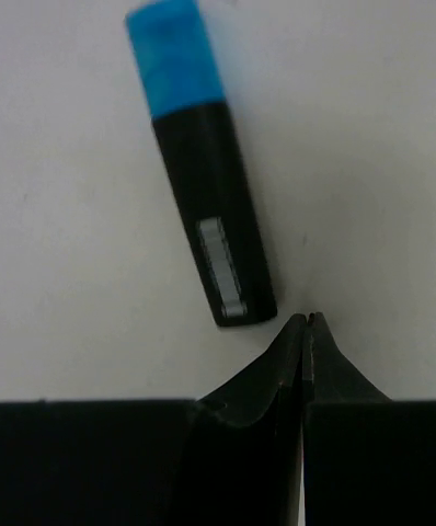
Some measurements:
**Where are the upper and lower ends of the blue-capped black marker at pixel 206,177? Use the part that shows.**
156,1 and 249,325

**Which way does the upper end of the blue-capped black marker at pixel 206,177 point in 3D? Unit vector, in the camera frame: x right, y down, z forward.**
x=-0.28, y=-0.95, z=-0.13

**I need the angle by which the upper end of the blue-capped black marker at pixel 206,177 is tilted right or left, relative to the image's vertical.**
16 degrees left.

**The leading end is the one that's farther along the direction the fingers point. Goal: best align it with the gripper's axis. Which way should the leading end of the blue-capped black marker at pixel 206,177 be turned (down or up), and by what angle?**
Turn it 52 degrees down.

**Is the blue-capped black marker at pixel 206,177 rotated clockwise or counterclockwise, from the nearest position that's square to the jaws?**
Counterclockwise.

